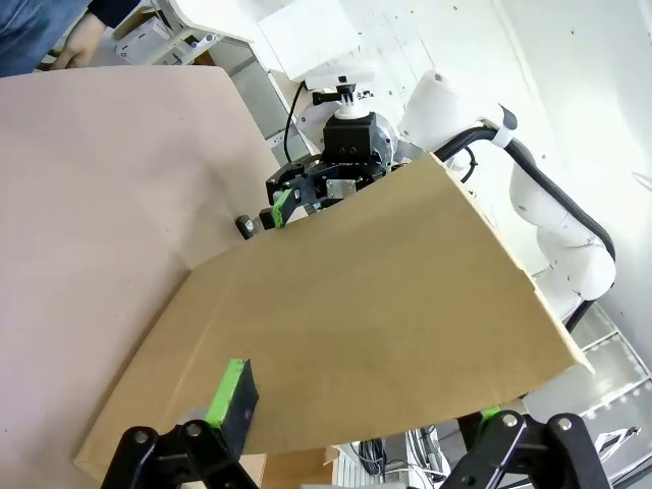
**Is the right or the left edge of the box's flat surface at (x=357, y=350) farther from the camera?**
the left edge

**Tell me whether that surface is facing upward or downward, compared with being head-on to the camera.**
up

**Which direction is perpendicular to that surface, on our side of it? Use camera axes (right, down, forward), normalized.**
x=-0.48, y=-0.81, z=-0.33

